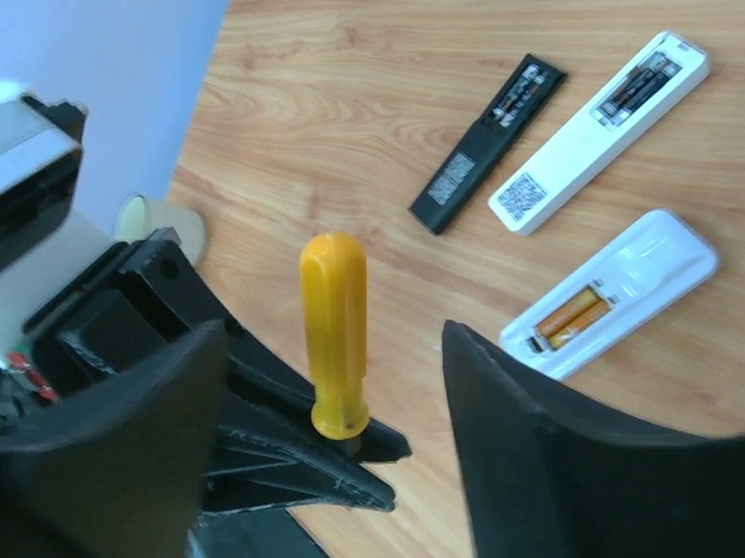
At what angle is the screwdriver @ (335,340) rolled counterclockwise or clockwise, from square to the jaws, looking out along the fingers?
1 degree counterclockwise
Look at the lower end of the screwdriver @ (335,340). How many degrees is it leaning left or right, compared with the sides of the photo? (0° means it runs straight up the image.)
3 degrees right
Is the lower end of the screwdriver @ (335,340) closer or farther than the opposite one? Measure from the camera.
Farther
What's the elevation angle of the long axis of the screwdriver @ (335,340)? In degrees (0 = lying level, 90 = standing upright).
34 degrees
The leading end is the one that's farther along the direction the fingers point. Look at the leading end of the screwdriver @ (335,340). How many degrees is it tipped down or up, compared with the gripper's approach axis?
74 degrees up
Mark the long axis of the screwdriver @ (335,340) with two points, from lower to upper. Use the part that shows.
(341,455) and (330,232)
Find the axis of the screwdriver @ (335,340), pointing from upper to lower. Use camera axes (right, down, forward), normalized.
x=0.00, y=0.82, z=0.57
